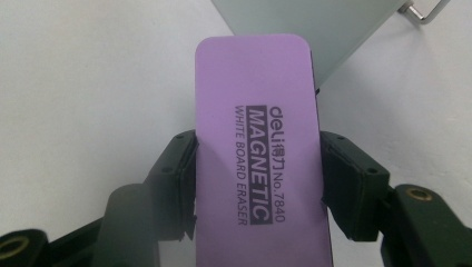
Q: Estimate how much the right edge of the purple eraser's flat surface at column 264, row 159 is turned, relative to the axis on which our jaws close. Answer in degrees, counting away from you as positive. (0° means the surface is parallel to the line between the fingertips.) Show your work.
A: Normal (right, down, forward): (-0.02, -0.18, -0.98)
Line between the fingertips: (1.00, 0.01, 0.01)
Result: -2
